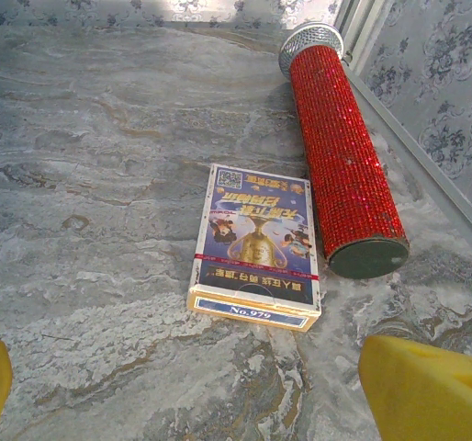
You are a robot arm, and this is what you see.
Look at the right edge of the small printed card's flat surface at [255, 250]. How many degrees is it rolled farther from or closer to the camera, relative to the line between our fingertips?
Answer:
farther from the camera by 5°
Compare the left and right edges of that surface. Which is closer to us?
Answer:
the left edge
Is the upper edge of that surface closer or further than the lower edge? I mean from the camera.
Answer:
further
